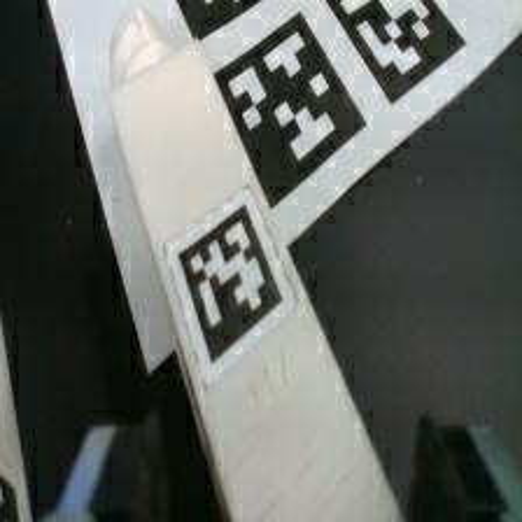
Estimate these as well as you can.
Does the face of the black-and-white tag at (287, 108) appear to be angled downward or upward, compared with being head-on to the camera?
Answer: Upward
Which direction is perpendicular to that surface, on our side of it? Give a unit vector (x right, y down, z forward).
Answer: x=0.02, y=-0.55, z=-0.84
